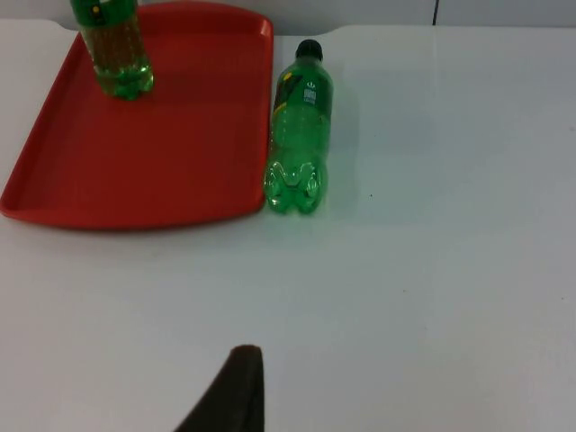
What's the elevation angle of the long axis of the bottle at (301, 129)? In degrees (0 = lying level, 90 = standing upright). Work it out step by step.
Ends: lower (293, 213); upper (309, 39)
Axis, upper to lower (right, down, forward): [-0.08, 0.81, -0.57]
Up: [-0.05, -0.66, -0.75]
Result: 6°
